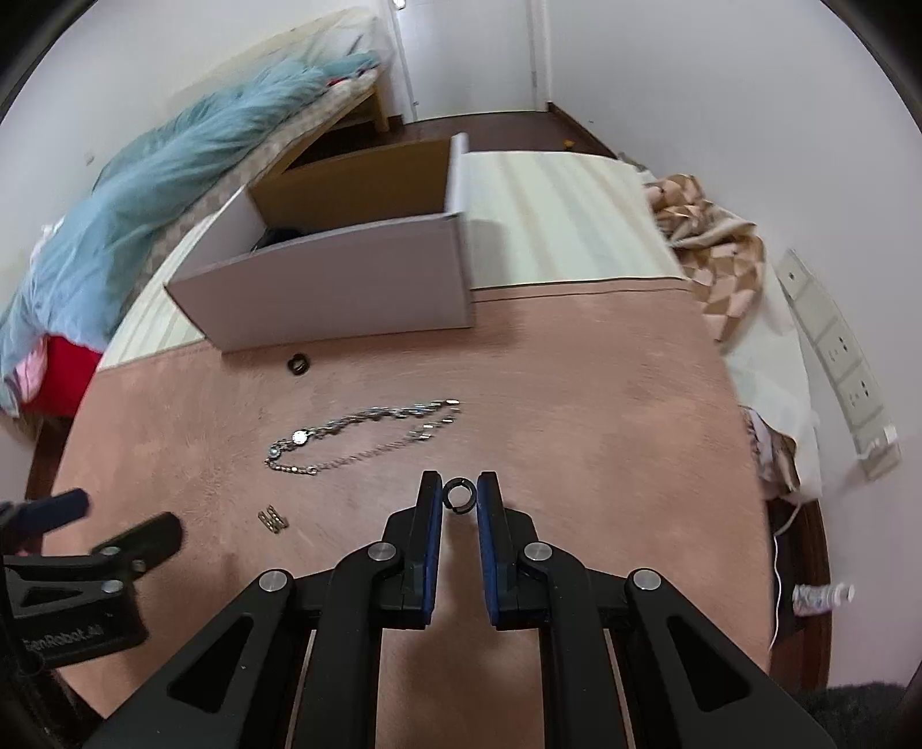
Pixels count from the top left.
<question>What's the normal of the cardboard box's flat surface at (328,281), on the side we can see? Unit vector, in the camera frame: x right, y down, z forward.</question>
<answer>(-0.01, 0.83, -0.56)</answer>
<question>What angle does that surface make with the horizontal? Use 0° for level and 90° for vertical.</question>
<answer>89 degrees</answer>
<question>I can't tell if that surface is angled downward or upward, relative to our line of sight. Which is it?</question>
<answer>down</answer>
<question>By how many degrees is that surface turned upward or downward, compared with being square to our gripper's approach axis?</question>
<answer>down by 44 degrees</answer>
